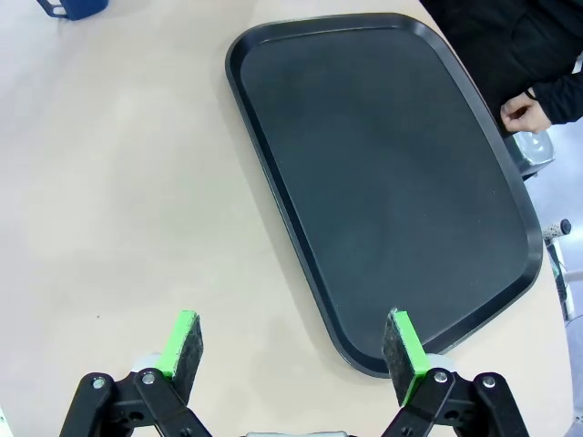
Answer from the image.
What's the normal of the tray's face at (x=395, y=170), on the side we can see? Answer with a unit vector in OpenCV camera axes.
[0.16, -0.23, -0.96]
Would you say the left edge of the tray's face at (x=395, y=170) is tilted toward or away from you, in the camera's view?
toward
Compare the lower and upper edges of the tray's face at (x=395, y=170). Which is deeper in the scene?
upper
